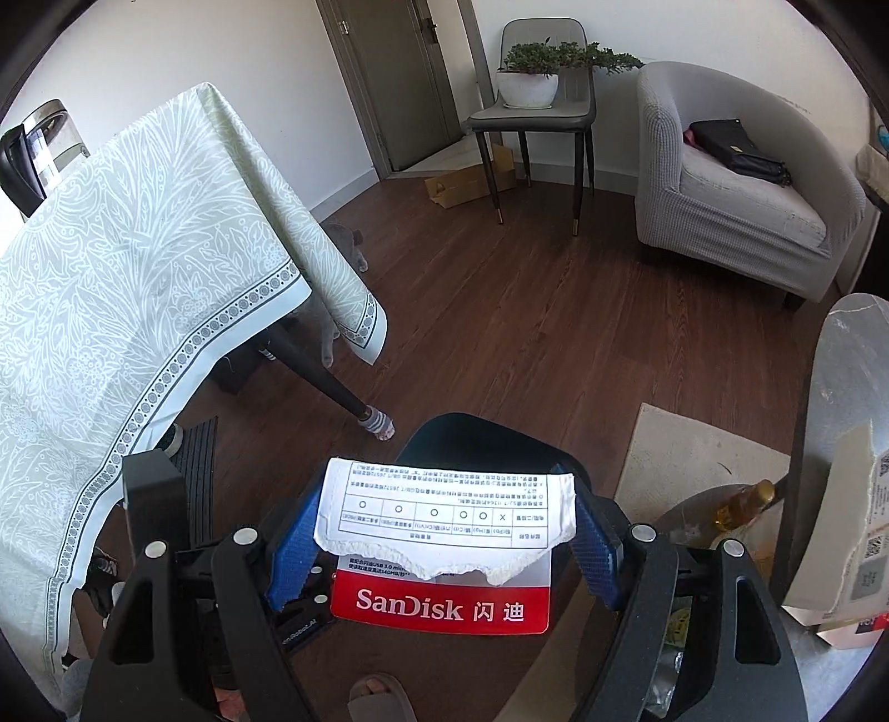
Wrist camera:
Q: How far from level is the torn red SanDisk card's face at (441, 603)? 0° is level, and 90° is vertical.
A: 11 degrees
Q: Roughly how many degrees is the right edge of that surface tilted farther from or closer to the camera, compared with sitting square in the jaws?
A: Closer by 2 degrees
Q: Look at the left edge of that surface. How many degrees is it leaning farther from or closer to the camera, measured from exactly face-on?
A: Farther by 2 degrees
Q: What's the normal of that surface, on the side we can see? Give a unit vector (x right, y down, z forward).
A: x=-0.03, y=-0.61, z=-0.79
